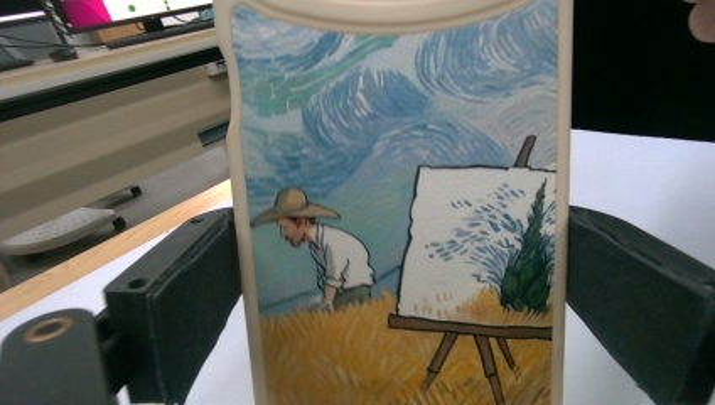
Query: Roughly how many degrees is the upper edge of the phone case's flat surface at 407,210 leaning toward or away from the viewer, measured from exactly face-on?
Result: 3 degrees toward.
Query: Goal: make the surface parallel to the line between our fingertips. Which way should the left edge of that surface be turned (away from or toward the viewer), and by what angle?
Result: Turn it 1 degree toward the viewer.
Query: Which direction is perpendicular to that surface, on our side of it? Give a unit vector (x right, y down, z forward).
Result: [-0.02, 0.04, -1.00]
